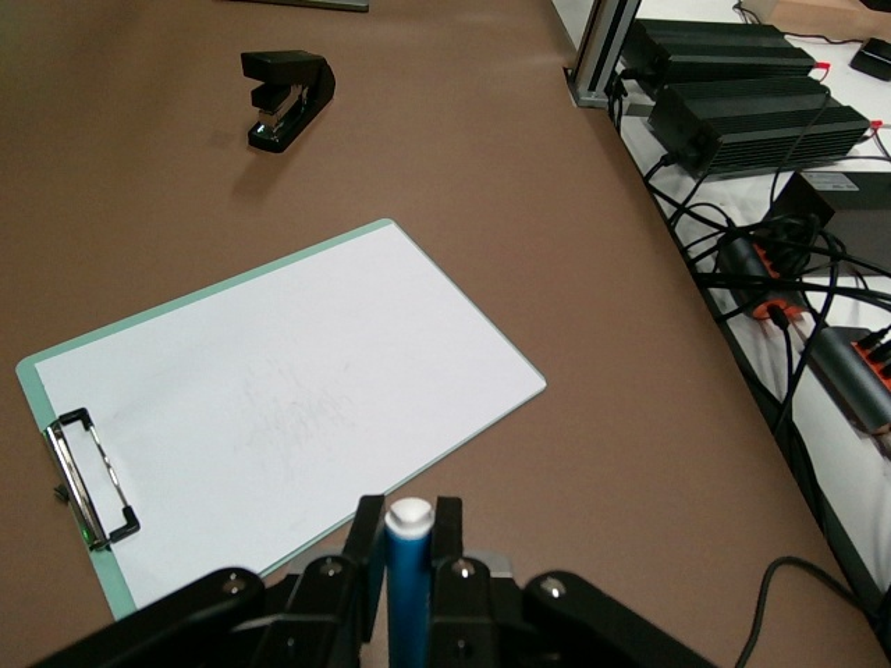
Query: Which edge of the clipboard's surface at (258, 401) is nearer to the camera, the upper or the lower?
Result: The lower edge
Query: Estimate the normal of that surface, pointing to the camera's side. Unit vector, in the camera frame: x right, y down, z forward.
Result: (0.14, -0.61, -0.78)
